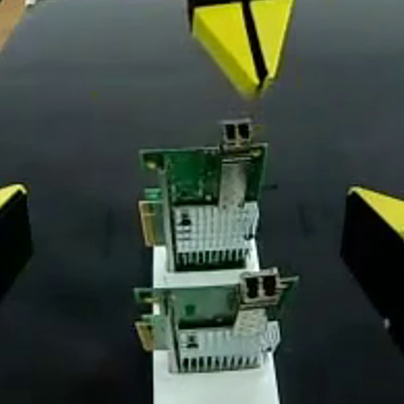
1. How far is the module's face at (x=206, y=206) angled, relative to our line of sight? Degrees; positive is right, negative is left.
5
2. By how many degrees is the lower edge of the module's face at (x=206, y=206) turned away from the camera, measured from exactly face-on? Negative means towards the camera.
53
